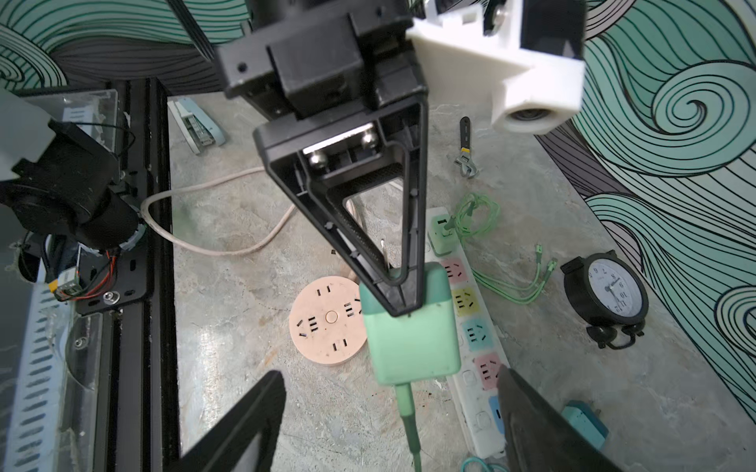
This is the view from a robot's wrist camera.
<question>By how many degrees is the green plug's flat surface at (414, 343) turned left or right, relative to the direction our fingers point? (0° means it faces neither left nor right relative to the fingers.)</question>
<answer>2° left</answer>
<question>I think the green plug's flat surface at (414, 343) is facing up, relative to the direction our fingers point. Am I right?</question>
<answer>yes</answer>
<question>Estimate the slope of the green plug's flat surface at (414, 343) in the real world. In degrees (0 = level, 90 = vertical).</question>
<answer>35°</answer>
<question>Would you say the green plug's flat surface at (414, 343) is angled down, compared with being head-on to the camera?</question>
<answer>yes</answer>
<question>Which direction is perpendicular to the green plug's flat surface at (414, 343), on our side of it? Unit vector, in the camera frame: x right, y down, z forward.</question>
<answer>(-0.06, 0.10, -0.99)</answer>
